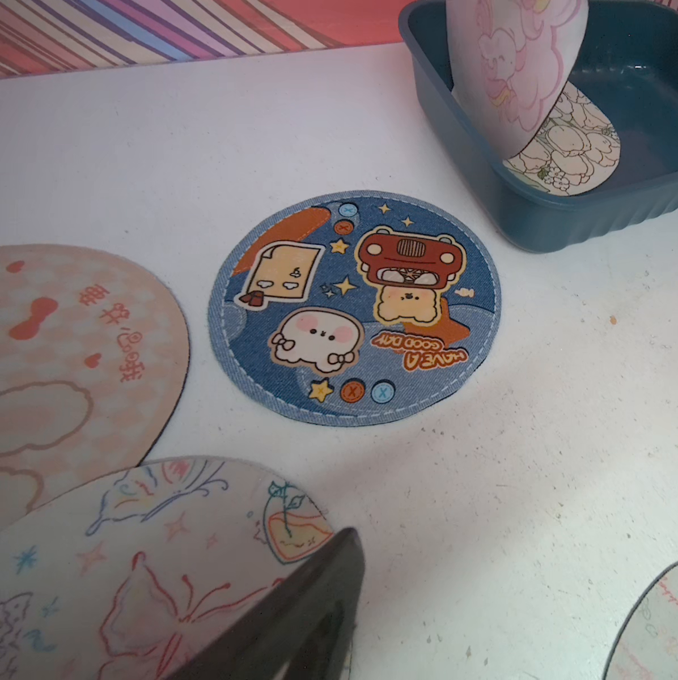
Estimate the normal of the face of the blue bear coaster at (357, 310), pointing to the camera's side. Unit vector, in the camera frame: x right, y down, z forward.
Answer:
(-0.19, -0.49, -0.85)
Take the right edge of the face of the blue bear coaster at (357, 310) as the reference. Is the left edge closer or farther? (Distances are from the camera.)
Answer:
Farther
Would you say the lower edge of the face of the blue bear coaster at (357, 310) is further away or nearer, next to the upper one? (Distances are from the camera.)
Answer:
Nearer
